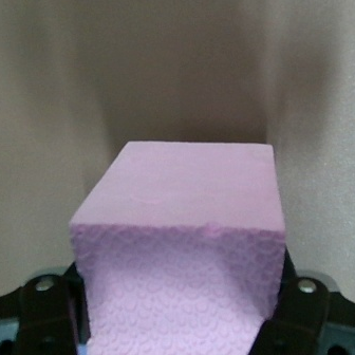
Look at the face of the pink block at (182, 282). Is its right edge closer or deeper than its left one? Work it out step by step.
Normal (right, down, forward): [-0.17, 0.45, -0.88]
Result: Closer.
